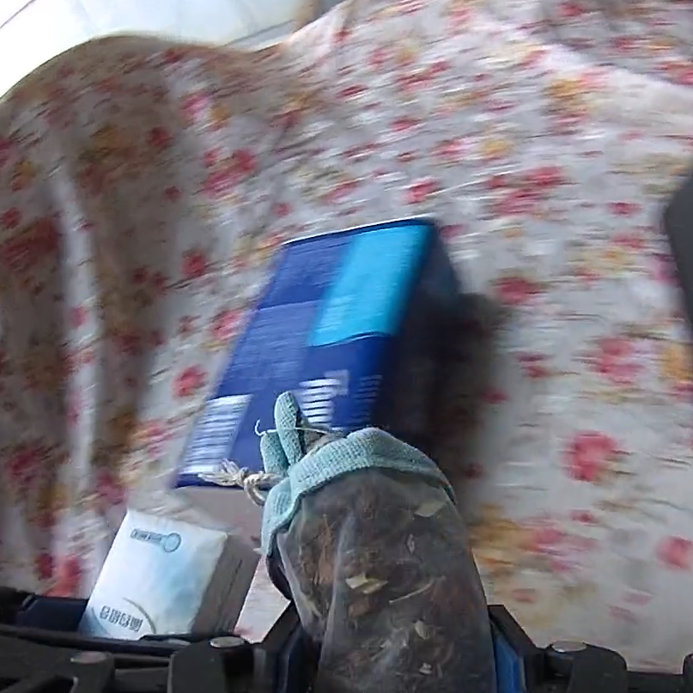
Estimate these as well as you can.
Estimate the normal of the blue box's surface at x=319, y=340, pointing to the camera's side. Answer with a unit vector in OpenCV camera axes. x=-0.43, y=-0.62, z=-0.66
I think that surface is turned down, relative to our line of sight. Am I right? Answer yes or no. no
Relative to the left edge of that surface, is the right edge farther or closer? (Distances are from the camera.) closer
